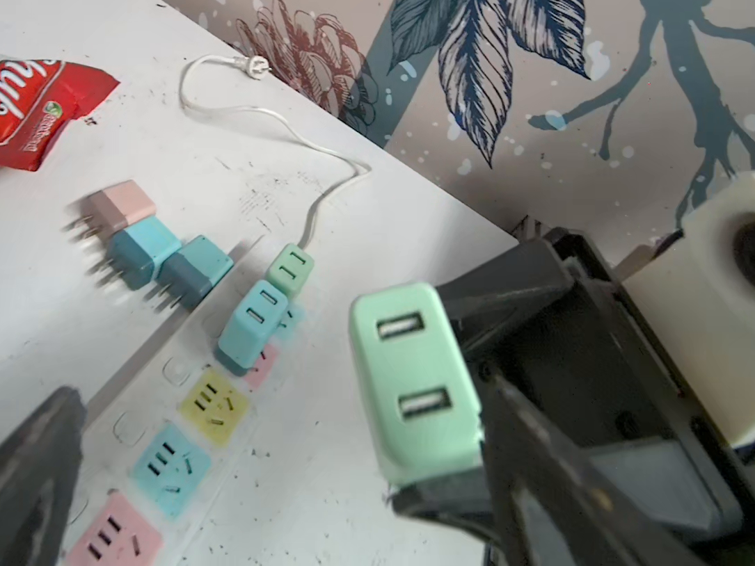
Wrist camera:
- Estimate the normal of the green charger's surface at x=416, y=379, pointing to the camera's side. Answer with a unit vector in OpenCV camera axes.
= (-0.01, -0.33, -0.95)
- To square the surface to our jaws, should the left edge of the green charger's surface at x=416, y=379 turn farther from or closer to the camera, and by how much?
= Turn it 11 degrees closer to the camera.
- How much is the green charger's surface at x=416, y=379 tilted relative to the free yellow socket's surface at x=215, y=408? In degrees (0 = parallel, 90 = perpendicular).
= 36 degrees.
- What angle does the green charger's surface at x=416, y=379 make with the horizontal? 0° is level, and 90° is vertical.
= 36 degrees.
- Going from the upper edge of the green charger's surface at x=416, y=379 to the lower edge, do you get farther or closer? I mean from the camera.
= Closer.
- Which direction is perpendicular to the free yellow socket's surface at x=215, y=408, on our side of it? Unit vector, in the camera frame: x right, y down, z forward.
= (0.46, -0.59, -0.66)
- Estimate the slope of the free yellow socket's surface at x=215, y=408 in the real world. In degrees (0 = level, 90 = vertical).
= 0 degrees.
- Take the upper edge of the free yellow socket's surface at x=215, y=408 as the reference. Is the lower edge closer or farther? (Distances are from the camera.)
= Closer.
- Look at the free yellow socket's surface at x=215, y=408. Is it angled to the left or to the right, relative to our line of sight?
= Right.
